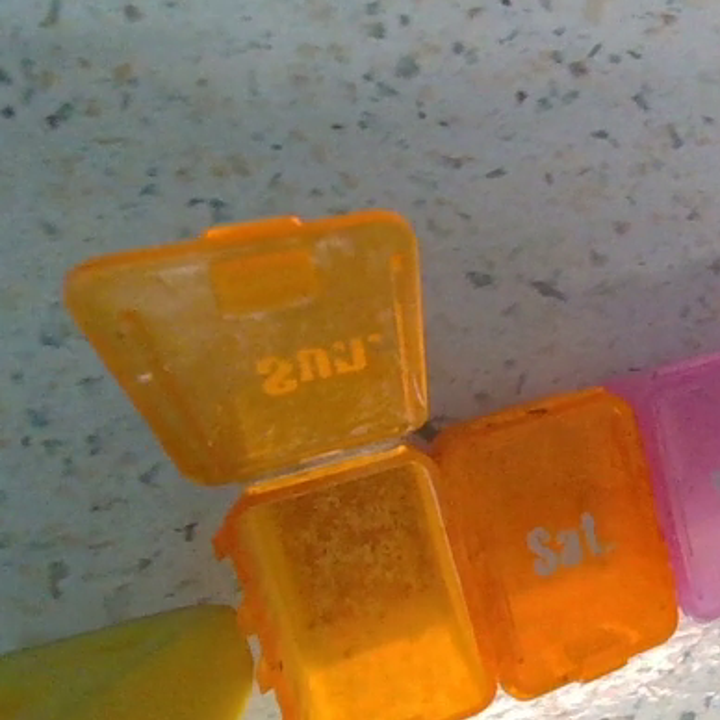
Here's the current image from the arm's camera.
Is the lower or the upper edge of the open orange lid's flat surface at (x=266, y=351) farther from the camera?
Lower

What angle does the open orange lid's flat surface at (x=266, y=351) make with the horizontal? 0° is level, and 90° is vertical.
36°

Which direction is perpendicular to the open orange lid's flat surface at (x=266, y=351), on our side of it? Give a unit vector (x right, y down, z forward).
x=0.08, y=0.58, z=-0.81

